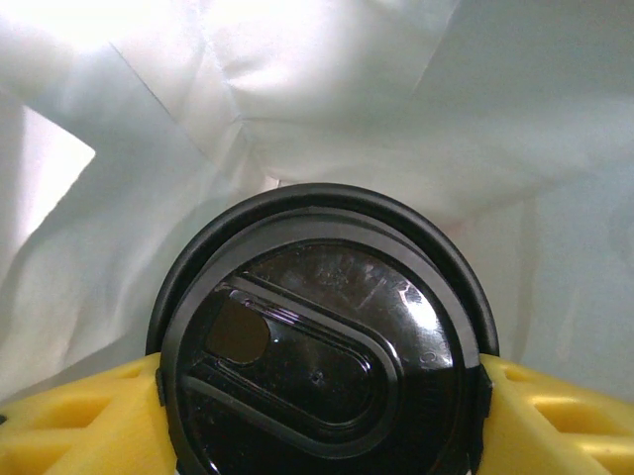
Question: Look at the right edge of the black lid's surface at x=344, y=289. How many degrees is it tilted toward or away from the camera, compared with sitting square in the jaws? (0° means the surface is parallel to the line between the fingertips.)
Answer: 6° away from the camera

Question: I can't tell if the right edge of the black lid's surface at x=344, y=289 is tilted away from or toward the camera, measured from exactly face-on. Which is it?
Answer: away from the camera

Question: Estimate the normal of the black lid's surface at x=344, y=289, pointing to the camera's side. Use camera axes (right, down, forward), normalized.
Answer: [0.09, 0.02, -1.00]

